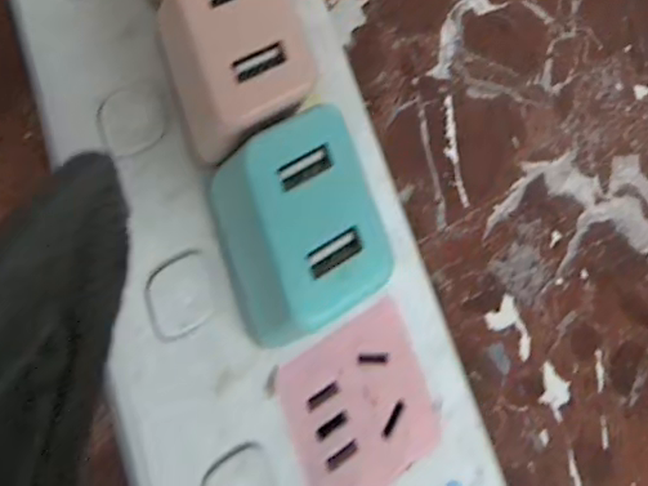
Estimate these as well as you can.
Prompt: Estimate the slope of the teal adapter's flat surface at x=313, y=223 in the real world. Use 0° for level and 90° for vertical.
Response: 2°

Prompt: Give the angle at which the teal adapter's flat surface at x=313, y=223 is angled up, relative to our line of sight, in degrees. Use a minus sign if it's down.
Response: 7

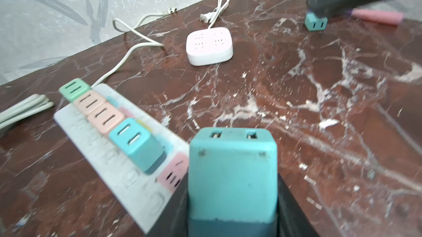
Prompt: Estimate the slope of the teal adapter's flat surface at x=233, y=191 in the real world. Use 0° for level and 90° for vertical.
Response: 43°

